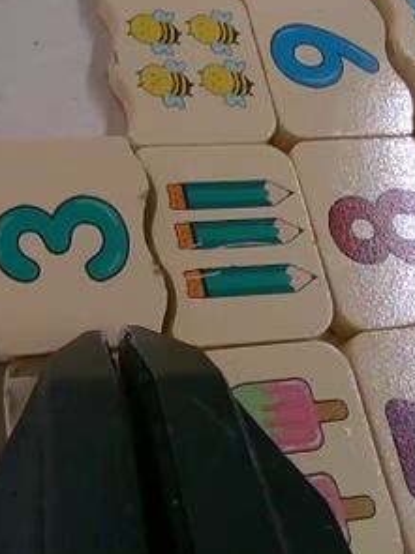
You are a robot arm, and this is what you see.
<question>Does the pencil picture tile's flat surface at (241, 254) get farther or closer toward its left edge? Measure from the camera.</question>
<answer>closer</answer>
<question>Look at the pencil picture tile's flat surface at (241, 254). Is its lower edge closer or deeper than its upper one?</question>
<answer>closer</answer>
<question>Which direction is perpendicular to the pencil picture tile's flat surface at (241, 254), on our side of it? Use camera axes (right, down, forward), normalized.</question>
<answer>x=0.32, y=-0.40, z=-0.86</answer>
